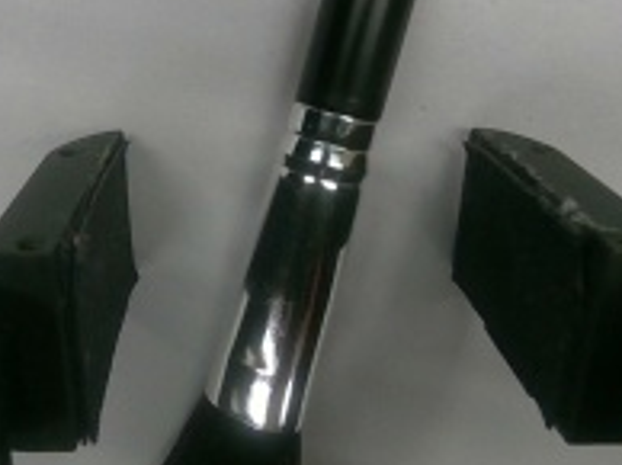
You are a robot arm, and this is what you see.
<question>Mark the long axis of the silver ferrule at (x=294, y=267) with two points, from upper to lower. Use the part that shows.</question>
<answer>(x=335, y=113) and (x=251, y=427)</answer>
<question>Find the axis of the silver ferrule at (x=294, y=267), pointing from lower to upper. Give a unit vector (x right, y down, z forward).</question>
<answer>x=0.26, y=-0.95, z=-0.19</answer>
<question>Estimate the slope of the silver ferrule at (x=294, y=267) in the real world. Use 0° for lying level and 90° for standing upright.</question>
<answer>4 degrees</answer>
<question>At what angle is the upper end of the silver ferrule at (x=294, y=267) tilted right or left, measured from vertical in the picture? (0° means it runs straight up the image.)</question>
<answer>right by 15 degrees</answer>
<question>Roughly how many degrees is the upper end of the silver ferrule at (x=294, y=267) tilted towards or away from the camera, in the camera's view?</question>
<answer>towards the camera by 15 degrees</answer>
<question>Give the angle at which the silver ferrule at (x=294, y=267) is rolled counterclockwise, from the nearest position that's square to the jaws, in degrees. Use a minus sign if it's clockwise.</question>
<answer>-14</answer>
